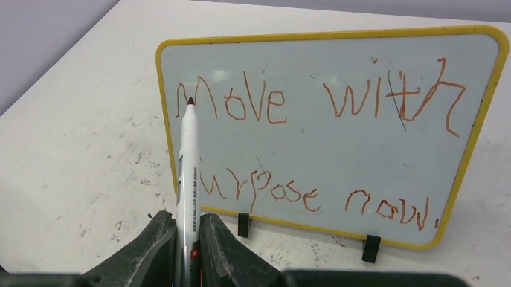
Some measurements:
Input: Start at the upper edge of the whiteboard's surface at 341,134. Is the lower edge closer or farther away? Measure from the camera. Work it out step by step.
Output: Normal (right, down, forward): (-0.28, 0.39, -0.88)
Result: Farther away.
